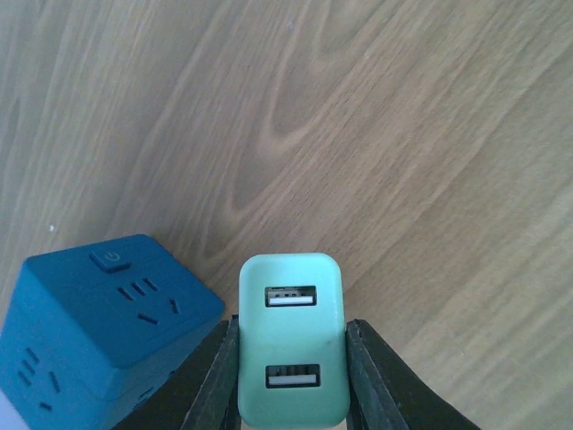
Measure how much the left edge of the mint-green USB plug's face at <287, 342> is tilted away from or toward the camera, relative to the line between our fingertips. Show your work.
Normal (right, down, forward): (-0.03, -0.32, -0.95)
Line between the fingertips: (1.00, -0.01, -0.02)
Result: 0 degrees.
